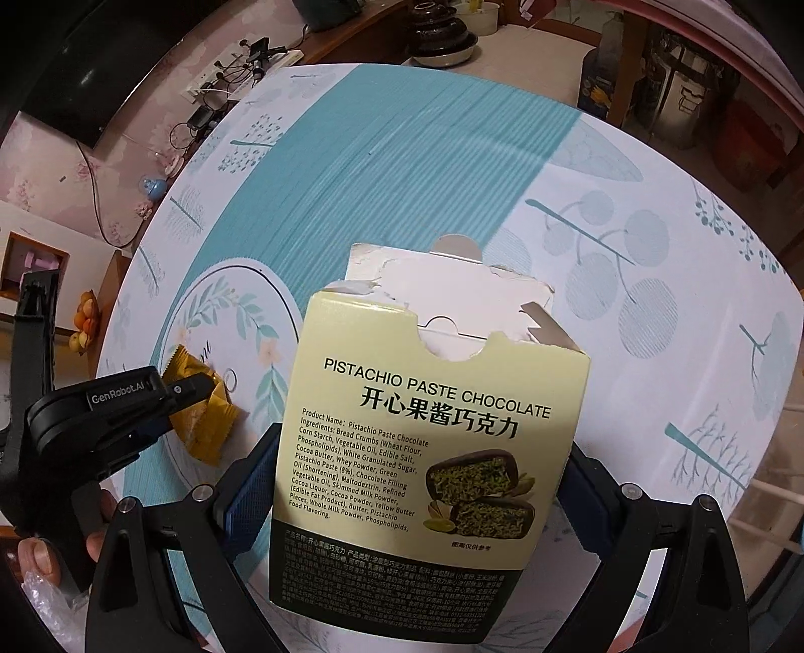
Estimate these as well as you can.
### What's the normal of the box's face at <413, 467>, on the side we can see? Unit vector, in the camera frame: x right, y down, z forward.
(-0.10, -0.15, -0.98)

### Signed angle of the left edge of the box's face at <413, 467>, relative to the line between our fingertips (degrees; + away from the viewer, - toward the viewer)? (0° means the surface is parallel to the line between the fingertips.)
4

